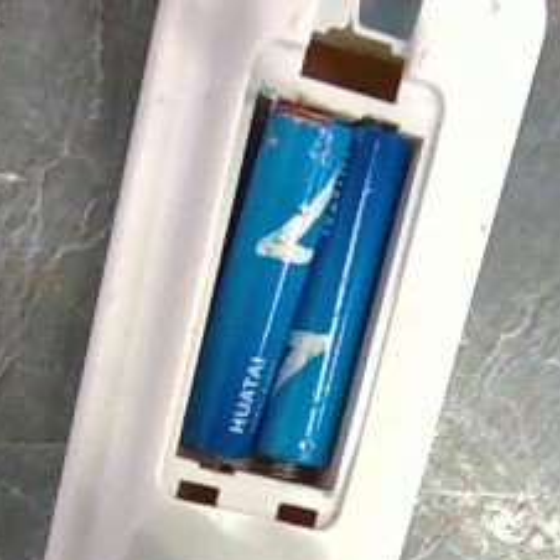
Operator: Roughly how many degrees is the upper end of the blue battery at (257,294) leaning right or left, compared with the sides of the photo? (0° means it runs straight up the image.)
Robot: Right by 18°
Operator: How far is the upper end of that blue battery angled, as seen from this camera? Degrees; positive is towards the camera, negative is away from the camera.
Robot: -6
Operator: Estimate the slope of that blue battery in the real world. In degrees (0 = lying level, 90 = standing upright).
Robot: 2°
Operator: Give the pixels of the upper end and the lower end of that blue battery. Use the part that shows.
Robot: (315,116) and (204,456)
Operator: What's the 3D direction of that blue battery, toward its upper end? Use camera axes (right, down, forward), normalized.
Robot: [0.31, -0.94, 0.12]
